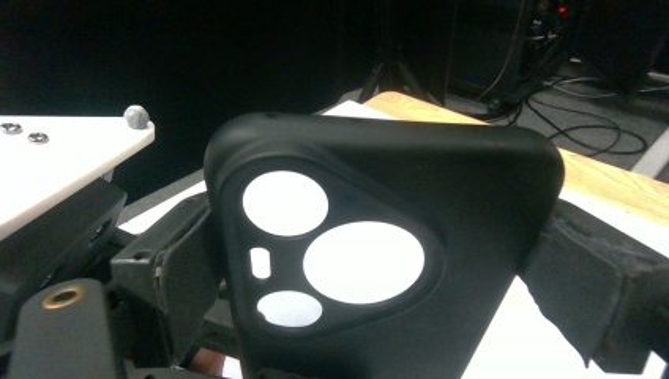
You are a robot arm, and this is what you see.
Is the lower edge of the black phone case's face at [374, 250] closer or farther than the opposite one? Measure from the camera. farther
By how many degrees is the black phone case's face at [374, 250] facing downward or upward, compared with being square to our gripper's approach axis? 9 degrees downward
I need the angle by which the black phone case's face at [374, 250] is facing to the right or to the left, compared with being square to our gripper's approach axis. 2 degrees to the right
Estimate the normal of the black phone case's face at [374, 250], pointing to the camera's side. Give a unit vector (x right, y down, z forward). x=0.05, y=0.45, z=-0.89
